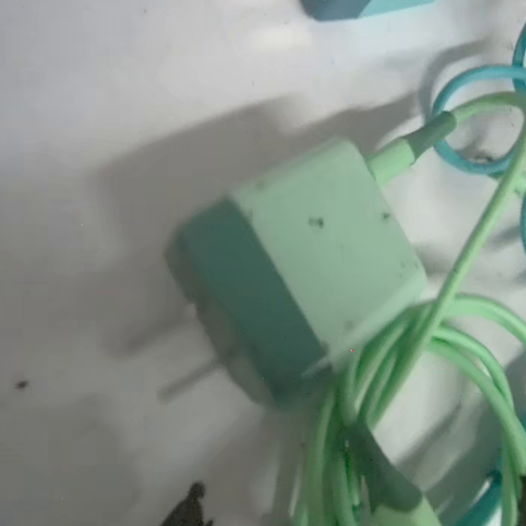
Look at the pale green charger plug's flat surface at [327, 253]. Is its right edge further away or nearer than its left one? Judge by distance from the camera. further away
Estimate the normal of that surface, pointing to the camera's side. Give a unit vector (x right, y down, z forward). (0.26, -0.12, -0.96)
